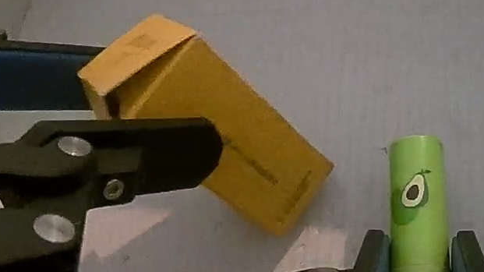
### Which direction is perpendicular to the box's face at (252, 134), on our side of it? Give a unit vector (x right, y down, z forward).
[0.56, 0.38, -0.73]

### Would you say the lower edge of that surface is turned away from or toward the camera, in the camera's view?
away from the camera

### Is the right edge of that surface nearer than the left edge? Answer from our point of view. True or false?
false

